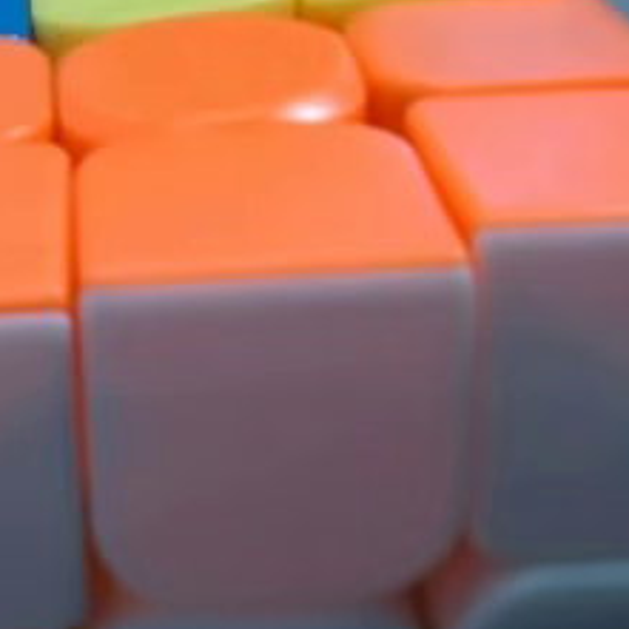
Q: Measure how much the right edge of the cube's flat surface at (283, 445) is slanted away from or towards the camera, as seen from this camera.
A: away from the camera by 7°
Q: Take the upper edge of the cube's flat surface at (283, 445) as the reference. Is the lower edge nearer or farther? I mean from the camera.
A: farther
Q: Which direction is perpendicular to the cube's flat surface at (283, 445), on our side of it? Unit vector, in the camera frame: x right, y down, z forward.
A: [0.12, 0.40, -0.91]
